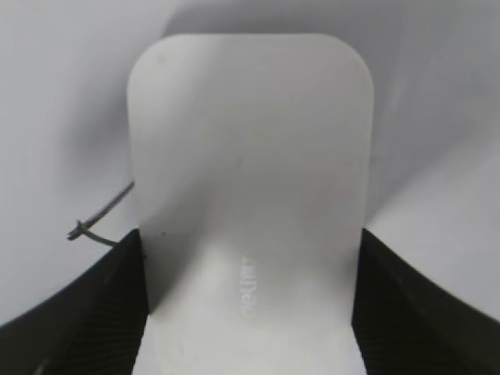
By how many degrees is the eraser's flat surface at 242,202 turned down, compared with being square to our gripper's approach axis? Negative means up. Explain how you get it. Normal (right, down, forward): (-0.01, 0.34, -0.94)
Fingers: (-0.02, -0.45, 0.89)
Result: -7
